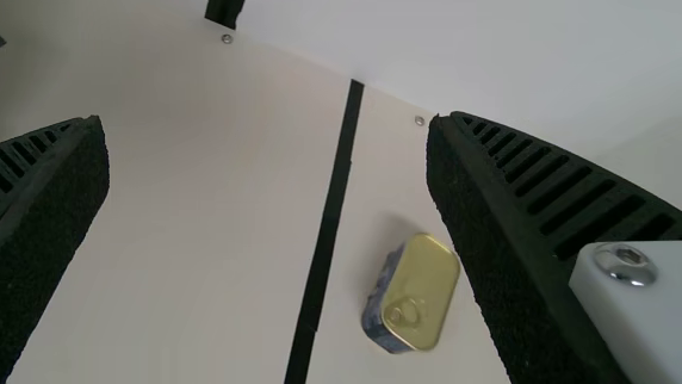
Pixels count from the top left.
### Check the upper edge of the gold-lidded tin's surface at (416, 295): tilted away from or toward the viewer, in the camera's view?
Away.

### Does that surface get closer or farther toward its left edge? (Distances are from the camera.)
Closer.

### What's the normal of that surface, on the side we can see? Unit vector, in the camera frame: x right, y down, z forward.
(0.37, -0.37, -0.85)

